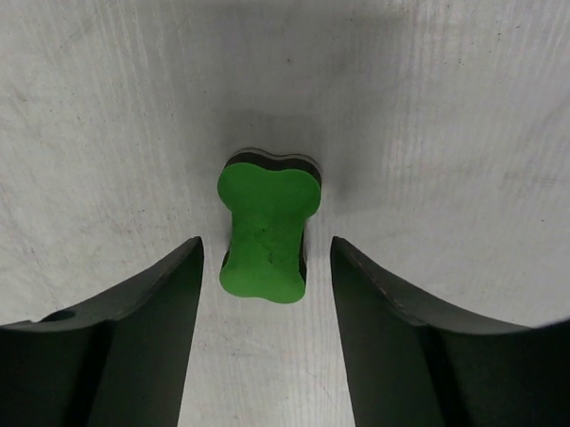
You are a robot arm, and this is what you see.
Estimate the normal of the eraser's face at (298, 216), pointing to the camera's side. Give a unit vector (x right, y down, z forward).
(-0.10, 0.52, -0.85)
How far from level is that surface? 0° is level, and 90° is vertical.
3 degrees.
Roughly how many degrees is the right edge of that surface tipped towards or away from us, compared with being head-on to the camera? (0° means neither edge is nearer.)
Towards by 5 degrees.
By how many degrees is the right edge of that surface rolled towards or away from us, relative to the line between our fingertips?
Towards by 8 degrees.
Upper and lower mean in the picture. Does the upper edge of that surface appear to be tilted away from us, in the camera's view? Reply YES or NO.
NO
